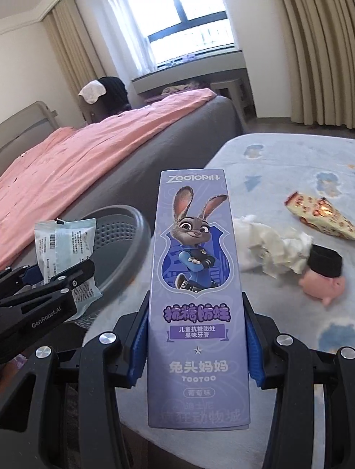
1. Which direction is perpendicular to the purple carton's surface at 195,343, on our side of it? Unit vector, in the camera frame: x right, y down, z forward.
(-0.10, -0.57, -0.81)
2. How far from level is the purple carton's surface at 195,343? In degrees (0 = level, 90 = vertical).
17 degrees
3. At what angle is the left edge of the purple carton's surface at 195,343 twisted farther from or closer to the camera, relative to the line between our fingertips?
Farther from the camera by 2 degrees
